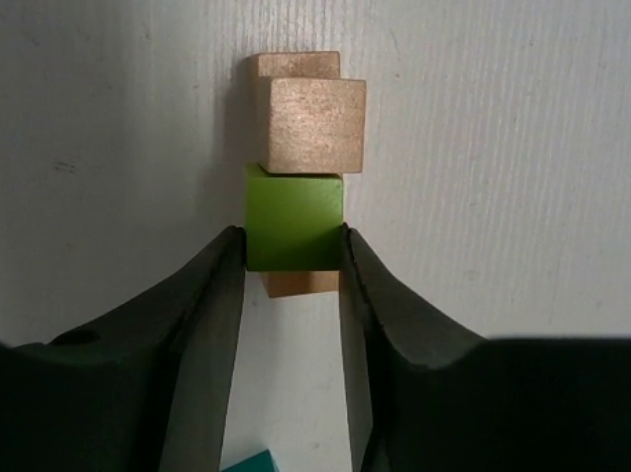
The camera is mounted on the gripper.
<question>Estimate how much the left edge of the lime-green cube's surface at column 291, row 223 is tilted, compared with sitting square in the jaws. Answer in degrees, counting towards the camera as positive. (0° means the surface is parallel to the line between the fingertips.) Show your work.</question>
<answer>Normal (right, down, forward): x=0.12, y=0.25, z=-0.96
Line between the fingertips: x=1.00, y=0.01, z=0.00
Result: 7</answer>
